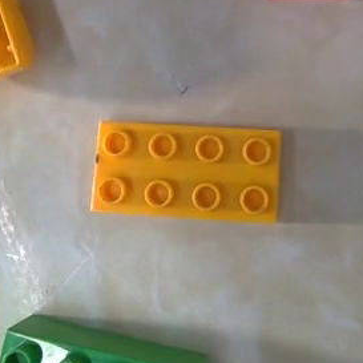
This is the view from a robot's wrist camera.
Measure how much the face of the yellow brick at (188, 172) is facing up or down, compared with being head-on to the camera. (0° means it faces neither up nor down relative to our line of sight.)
1° up
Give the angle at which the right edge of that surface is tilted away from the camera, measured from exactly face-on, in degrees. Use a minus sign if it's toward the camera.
-8
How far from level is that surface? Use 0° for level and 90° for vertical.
1°
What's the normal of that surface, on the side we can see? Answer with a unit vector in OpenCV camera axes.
[-0.15, 0.01, -0.99]
